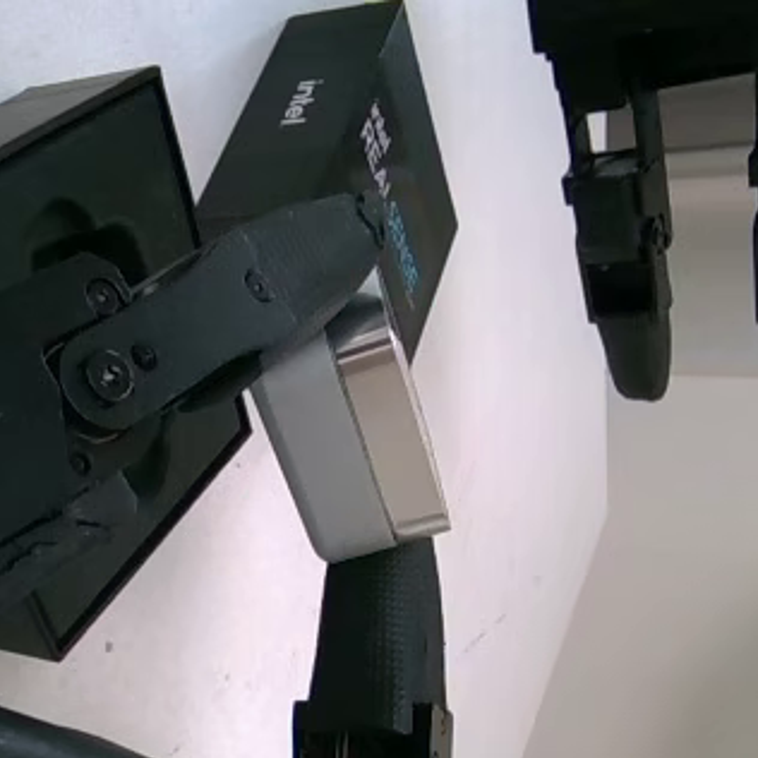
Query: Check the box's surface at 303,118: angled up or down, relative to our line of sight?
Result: up
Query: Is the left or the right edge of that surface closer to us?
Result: the right edge
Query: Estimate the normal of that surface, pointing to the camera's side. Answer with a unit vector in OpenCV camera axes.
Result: x=-0.21, y=-0.65, z=-0.73
